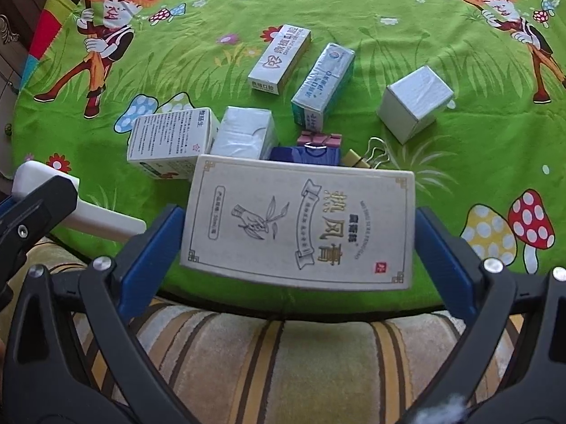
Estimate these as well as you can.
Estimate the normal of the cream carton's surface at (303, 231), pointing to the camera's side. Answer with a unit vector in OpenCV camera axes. x=-0.10, y=-0.16, z=-0.98
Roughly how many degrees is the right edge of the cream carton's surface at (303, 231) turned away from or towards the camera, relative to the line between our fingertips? Towards the camera by 3°.
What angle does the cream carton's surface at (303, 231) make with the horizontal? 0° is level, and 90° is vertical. 5°.
